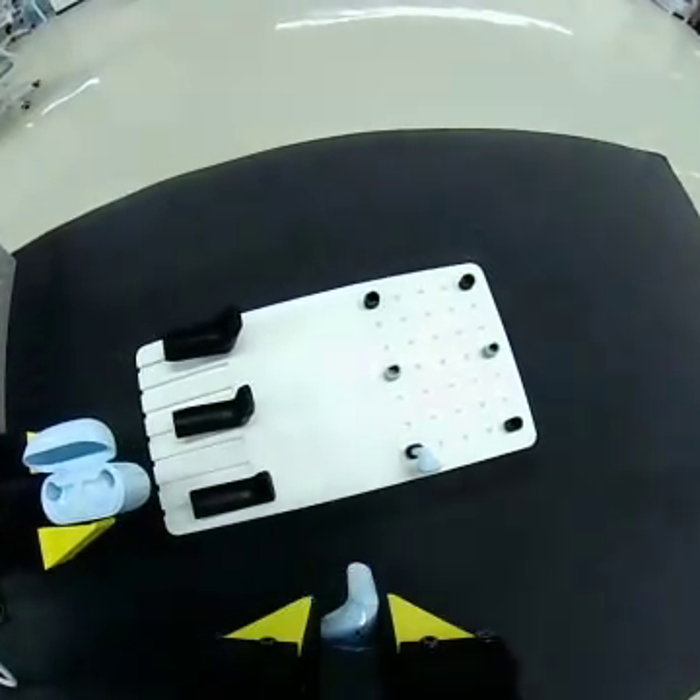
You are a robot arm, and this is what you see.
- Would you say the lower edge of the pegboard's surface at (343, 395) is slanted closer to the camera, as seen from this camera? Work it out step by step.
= Normal (right, down, forward): (-0.01, -0.32, -0.95)
Result: yes
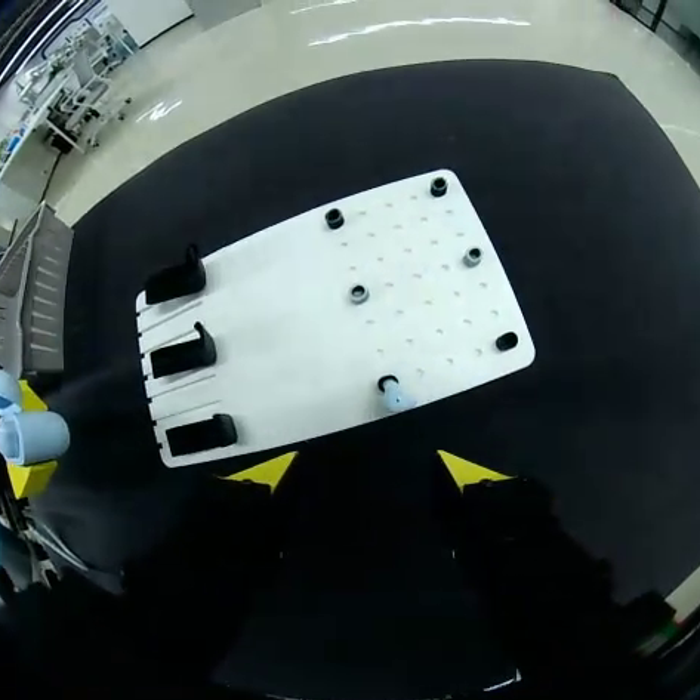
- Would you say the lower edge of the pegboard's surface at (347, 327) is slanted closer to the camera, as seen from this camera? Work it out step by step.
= Normal (right, down, forward): (-0.17, -0.13, -0.98)
Result: yes
